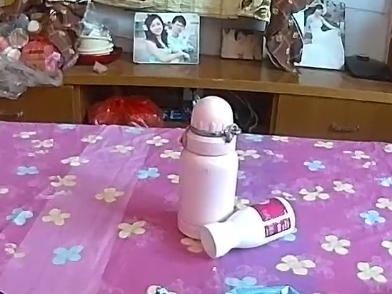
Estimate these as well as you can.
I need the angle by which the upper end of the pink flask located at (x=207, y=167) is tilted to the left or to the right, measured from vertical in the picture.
7° right.
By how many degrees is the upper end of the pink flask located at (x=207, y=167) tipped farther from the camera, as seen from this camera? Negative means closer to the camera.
-19
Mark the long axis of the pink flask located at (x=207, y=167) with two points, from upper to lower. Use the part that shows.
(x=215, y=96) and (x=199, y=239)
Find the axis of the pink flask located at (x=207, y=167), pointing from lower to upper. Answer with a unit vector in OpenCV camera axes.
[0.10, -0.96, -0.27]
